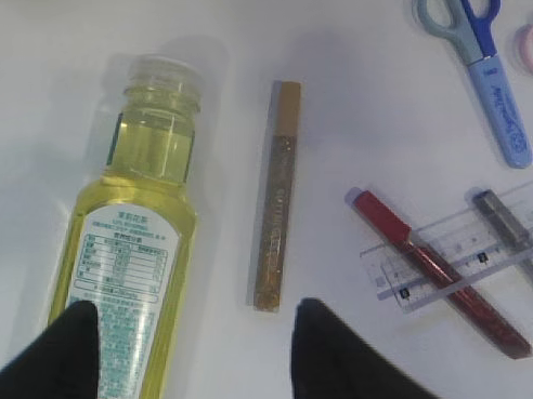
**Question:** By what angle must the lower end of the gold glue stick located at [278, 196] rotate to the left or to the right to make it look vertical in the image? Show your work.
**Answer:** Ends: lower [264, 310]; upper [292, 81]
Result: turn it 7 deg right

